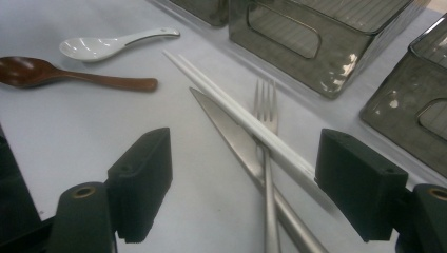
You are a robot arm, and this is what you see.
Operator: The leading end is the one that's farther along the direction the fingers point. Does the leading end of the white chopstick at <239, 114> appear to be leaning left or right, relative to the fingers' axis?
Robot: Left
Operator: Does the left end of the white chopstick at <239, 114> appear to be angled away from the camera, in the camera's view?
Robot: Yes
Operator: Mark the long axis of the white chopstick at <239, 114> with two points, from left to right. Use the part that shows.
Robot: <165, 49> and <315, 181>
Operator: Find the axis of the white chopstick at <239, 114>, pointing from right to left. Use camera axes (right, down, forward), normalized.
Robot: x=-0.63, y=-0.61, z=0.47
